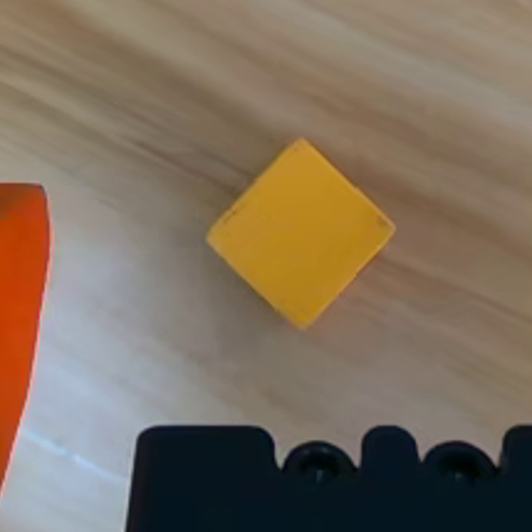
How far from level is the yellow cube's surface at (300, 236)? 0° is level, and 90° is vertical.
1°
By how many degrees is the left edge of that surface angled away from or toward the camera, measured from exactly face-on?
6° toward the camera
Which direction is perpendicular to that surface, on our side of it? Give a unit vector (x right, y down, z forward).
x=0.07, y=0.02, z=-1.00
